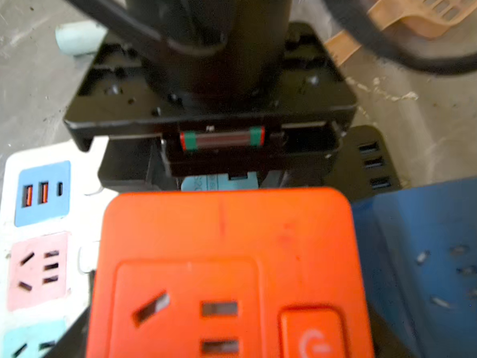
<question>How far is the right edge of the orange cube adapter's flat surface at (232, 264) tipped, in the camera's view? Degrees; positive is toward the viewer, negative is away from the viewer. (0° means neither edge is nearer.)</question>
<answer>-2</answer>
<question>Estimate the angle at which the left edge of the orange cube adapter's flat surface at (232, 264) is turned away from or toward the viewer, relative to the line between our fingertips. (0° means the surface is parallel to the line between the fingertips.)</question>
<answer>0 degrees</answer>
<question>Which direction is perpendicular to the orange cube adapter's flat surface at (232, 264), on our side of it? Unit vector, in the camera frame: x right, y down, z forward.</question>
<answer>x=0.05, y=-0.16, z=-0.99</answer>
